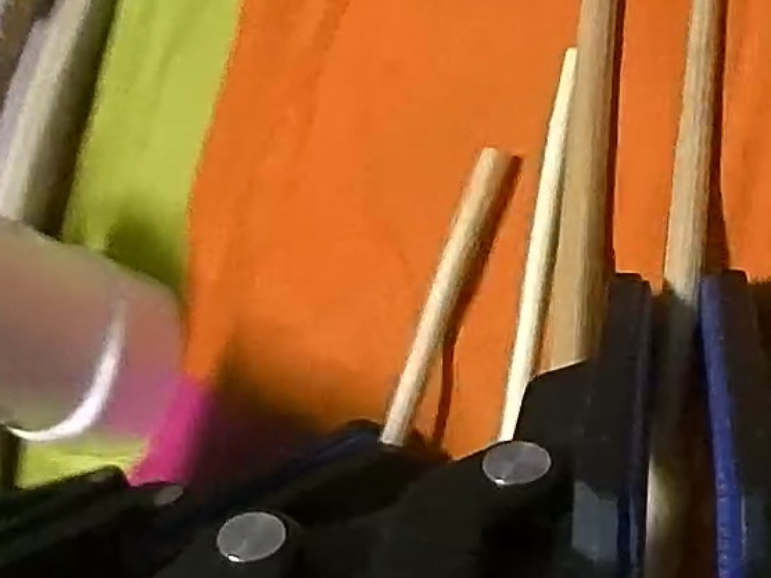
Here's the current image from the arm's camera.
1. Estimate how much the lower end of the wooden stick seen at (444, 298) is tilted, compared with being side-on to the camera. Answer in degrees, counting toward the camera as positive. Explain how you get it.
Ends: lower (390, 445); upper (501, 151)
Axis, upper to lower (right, down, forward): x=-0.37, y=0.93, z=0.08
Result: -4
